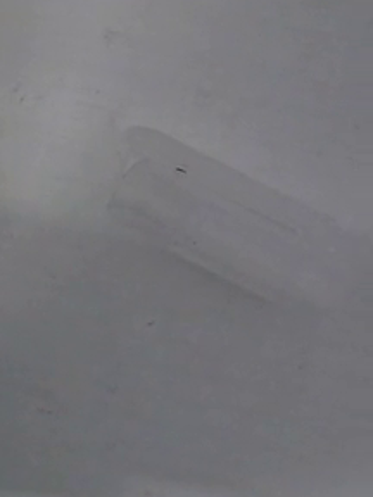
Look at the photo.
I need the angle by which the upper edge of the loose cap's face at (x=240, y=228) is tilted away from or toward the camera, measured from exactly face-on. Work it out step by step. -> Normal (right, down, forward): x=0.29, y=0.35, z=-0.89
Result: toward by 21 deg
